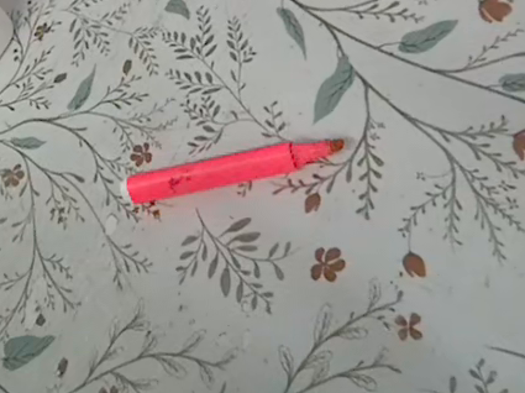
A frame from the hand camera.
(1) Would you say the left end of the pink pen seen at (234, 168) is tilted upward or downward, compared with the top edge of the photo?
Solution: Downward.
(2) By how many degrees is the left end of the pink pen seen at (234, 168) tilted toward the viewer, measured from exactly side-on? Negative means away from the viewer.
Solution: -14
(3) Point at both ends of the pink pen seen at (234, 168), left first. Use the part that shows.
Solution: (126, 191) and (344, 145)
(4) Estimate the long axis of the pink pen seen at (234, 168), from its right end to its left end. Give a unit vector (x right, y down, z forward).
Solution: x=-0.96, y=0.19, z=0.22
